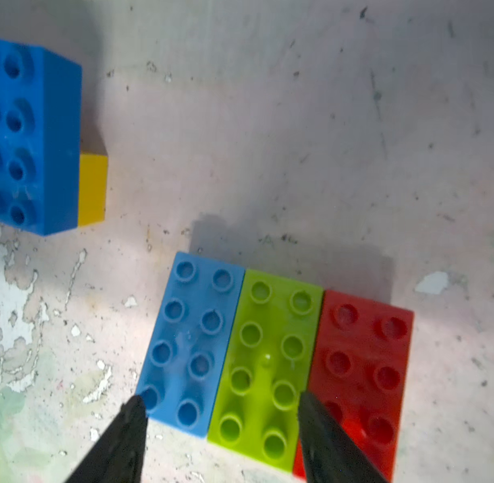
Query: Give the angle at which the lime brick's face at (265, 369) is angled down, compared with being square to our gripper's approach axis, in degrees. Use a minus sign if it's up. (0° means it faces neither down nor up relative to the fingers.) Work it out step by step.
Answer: Normal (right, down, forward): x=-0.06, y=-0.21, z=-0.98
Fingers: x=-0.10, y=-0.42, z=0.90
Result: -37
